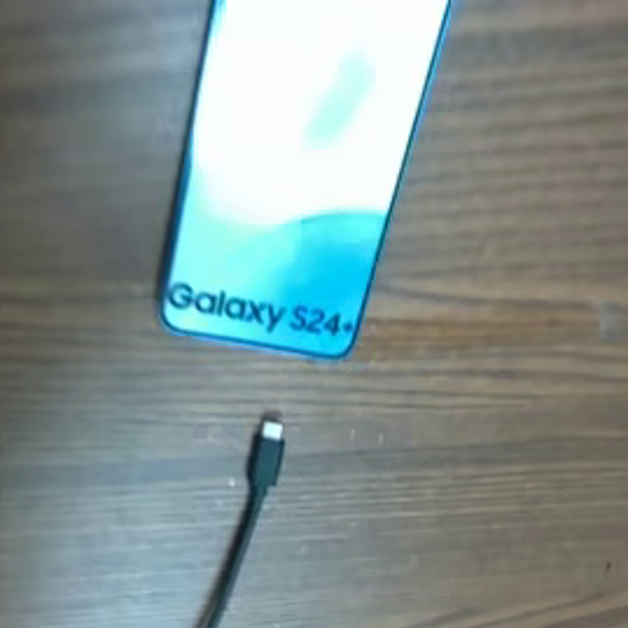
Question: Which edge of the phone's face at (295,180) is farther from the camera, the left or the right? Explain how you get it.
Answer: Normal (right, down, forward): x=0.23, y=0.28, z=-0.93
Result: Right

